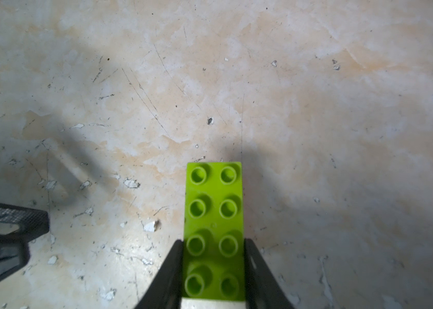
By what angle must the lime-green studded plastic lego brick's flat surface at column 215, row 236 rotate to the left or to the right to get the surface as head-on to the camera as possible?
Turn it 2° to the right
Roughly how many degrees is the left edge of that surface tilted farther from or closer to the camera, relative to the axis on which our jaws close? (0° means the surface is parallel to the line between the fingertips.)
3° farther from the camera
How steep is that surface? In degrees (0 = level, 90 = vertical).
3°
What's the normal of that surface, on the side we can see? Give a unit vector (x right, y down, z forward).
x=-0.02, y=-0.23, z=-0.97
